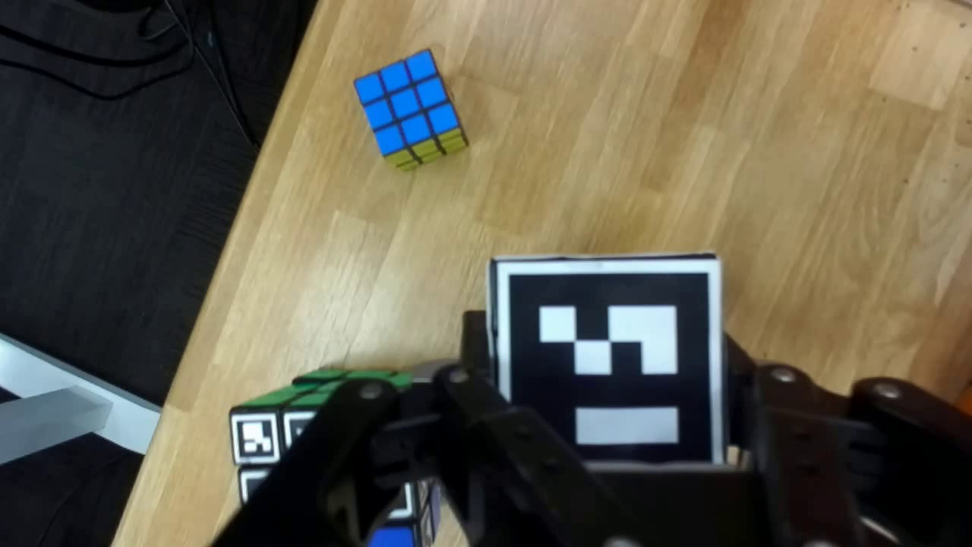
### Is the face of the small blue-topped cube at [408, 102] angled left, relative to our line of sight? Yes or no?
Yes

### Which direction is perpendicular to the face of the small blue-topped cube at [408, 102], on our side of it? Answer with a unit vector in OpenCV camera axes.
[-0.08, 0.01, -1.00]

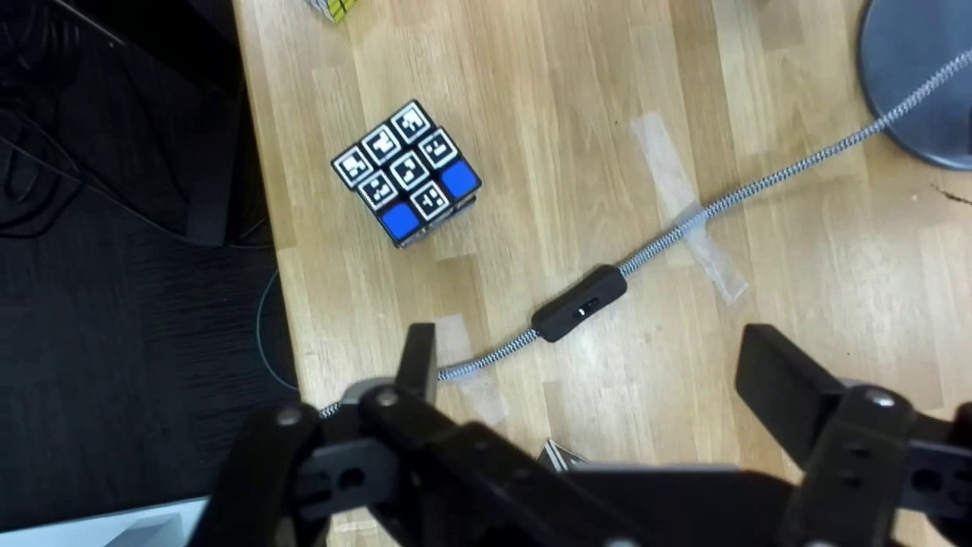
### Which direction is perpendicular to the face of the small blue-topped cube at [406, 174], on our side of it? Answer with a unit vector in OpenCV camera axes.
[0.05, 0.03, -1.00]

